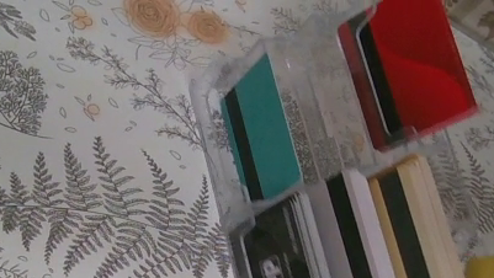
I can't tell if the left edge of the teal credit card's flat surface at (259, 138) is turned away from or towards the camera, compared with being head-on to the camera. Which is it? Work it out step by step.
Normal (right, down, forward): x=-0.77, y=-0.07, z=-0.63
Result: Away from the camera
